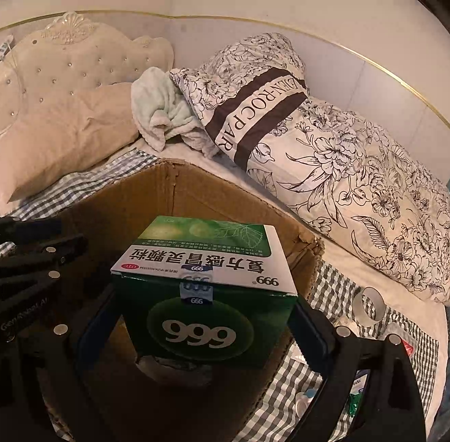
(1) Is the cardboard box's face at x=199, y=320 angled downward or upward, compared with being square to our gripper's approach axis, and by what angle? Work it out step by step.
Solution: Normal (right, down, forward): [-0.02, 0.37, -0.93]
Fingers: [-0.11, -0.22, 0.97]
Result: down by 9 deg
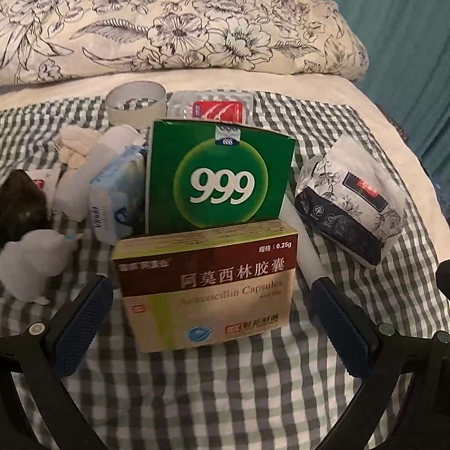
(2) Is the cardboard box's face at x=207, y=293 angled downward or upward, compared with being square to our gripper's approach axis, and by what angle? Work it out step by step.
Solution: Normal (right, down, forward): [0.25, 0.28, -0.93]
Fingers: [-0.07, -0.32, 0.94]
Result: up by 2 deg
